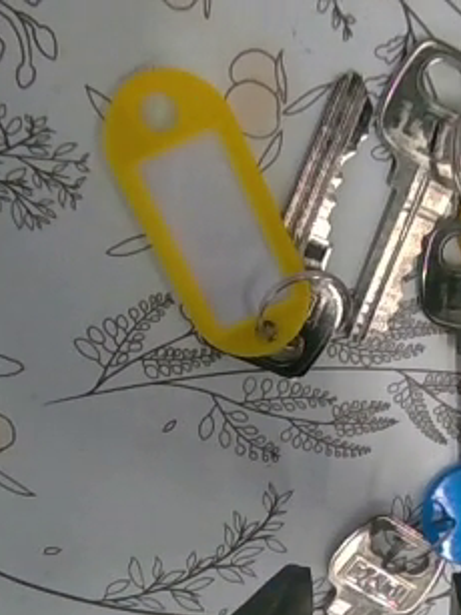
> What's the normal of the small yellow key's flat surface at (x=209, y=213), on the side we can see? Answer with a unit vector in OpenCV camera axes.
(0.02, 0.14, -0.99)
